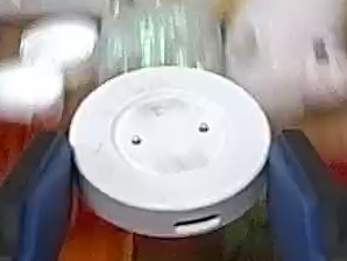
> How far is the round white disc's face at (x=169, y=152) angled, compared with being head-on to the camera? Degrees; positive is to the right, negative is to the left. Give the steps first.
Normal (right, down, forward): x=-0.01, y=-0.63, z=-0.78
Result: -1
